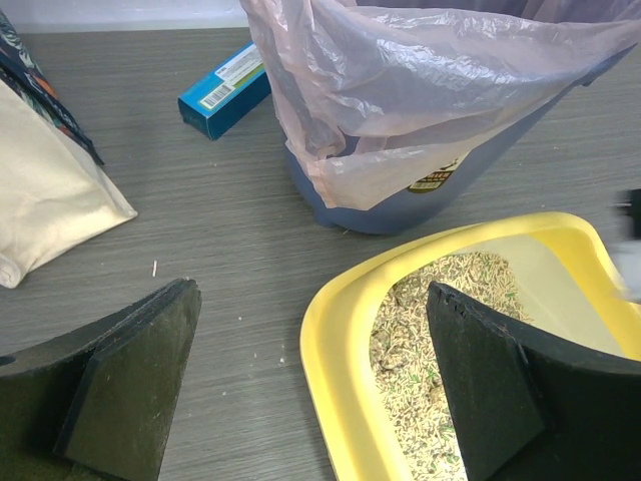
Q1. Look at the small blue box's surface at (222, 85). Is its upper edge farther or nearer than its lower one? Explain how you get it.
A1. Normal (right, down, forward): x=0.11, y=-0.38, z=-0.92
Result: Farther

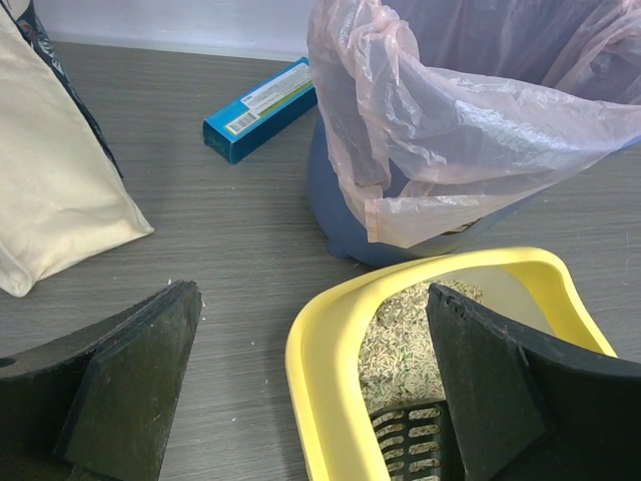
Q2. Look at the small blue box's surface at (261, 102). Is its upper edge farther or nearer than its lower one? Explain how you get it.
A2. Normal (right, down, forward): x=0.22, y=-0.44, z=-0.87
Result: Farther

